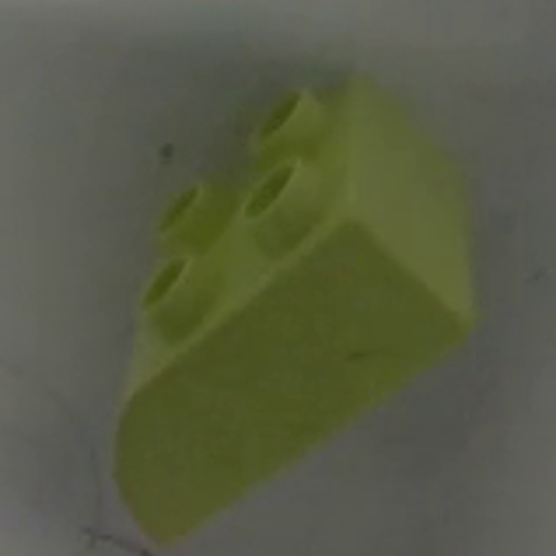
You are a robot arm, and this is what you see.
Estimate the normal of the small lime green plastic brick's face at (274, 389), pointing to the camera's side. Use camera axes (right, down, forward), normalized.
(-0.08, 0.50, -0.86)
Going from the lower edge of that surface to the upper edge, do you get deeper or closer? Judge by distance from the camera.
closer
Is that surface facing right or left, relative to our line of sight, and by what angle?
left by 6 deg
